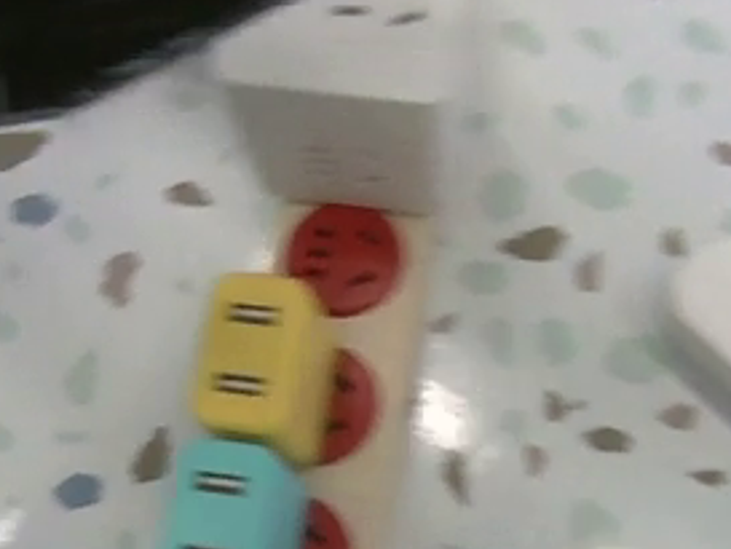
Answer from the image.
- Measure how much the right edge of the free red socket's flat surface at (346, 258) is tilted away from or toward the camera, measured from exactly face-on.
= toward by 7 degrees
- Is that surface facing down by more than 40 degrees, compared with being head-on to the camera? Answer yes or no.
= no
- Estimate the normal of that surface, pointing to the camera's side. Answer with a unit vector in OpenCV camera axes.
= [-0.10, -0.40, -0.91]
